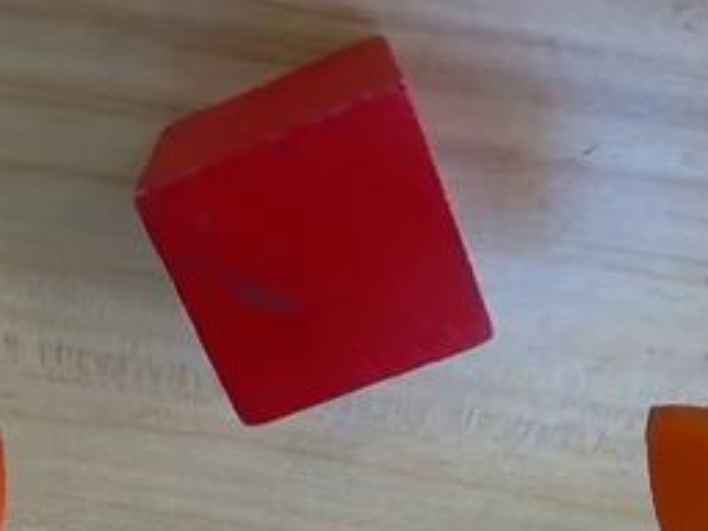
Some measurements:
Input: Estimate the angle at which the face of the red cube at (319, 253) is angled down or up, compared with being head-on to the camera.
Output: 19 degrees down
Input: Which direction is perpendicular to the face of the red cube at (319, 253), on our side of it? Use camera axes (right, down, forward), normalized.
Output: [0.02, 0.33, -0.94]
